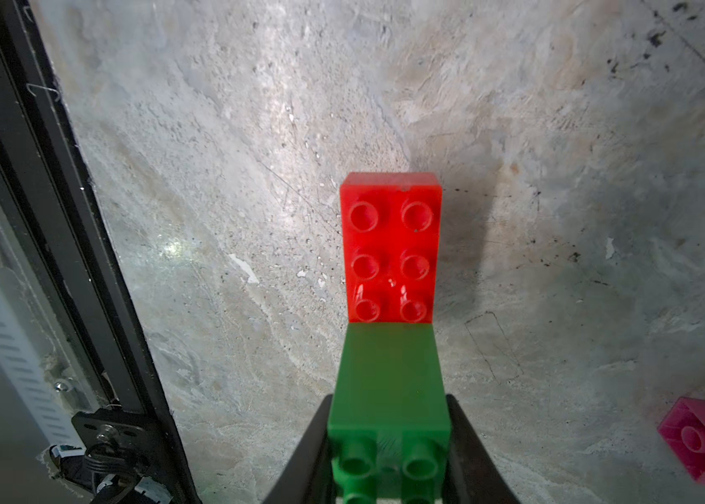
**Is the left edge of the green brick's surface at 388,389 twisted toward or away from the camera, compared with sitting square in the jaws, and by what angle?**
1° toward.

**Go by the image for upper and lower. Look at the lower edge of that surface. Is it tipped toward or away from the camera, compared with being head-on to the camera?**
Toward.

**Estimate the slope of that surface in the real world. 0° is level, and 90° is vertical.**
88°.

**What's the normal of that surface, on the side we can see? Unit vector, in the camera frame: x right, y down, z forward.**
[-0.03, -0.88, -0.48]

